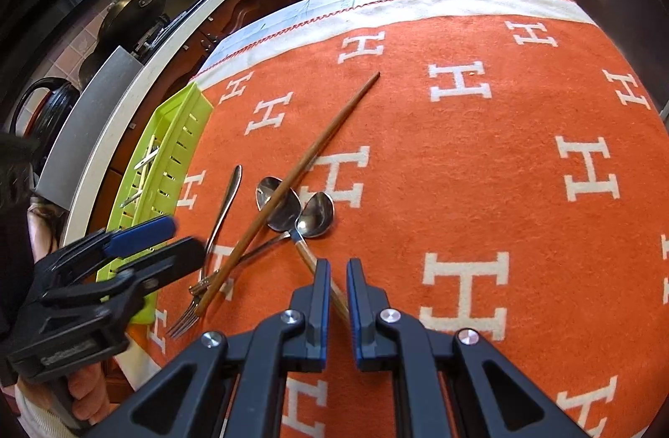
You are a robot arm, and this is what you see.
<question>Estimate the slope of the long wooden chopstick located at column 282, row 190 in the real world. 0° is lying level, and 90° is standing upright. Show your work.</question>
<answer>Ends: lower column 195, row 315; upper column 379, row 73
Axis, upper to lower (right, down, forward): (-0.59, 0.81, -0.09)
Up: (-0.40, -0.33, -0.85)
Result: 3°.</answer>
